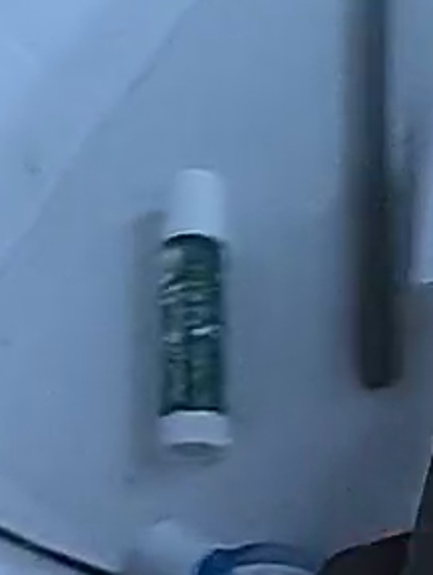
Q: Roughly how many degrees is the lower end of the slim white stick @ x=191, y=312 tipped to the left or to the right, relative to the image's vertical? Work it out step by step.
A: Ends: lower x=194, y=453; upper x=192, y=171
Result: right by 1°
